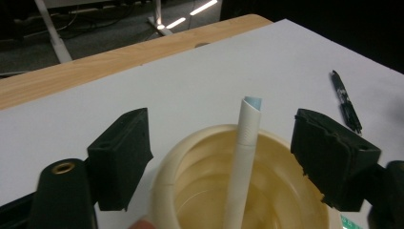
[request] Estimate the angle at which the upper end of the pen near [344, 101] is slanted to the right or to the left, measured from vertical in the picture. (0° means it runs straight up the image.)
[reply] Left by 21 deg
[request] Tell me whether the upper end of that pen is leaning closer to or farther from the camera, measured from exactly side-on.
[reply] Farther
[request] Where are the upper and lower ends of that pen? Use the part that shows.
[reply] [332, 70] and [357, 134]
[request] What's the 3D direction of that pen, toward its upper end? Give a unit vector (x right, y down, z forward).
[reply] x=0.21, y=-0.71, z=0.68
